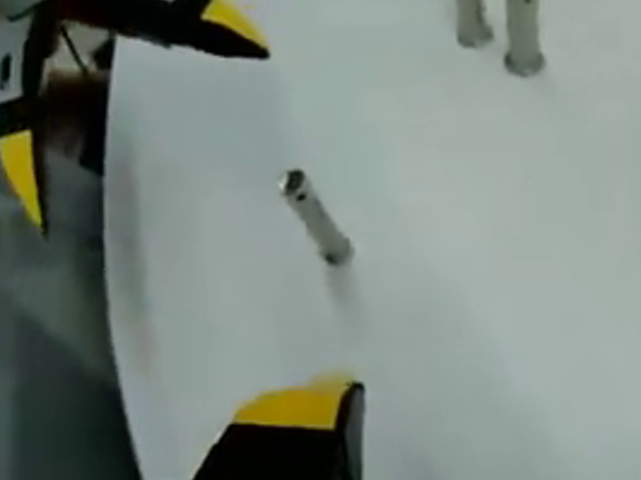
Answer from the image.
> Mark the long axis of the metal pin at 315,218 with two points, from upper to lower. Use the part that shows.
287,172 and 344,262
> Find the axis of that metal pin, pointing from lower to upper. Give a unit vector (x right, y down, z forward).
x=-0.34, y=-0.50, z=-0.80
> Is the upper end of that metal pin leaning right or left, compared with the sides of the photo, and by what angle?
32° left
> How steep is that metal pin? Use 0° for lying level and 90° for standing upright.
88°
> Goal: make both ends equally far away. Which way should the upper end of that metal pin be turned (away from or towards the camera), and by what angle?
Turn it 51° away from the camera
